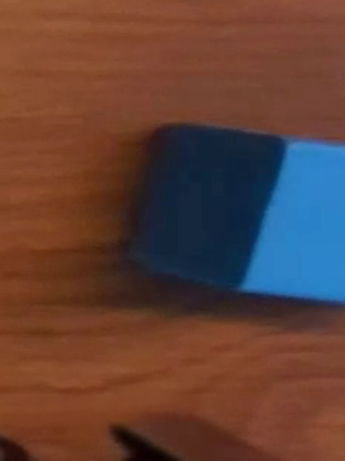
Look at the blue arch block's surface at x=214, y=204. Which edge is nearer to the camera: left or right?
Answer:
Right
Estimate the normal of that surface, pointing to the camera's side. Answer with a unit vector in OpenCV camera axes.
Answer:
(-0.79, -0.07, -0.60)
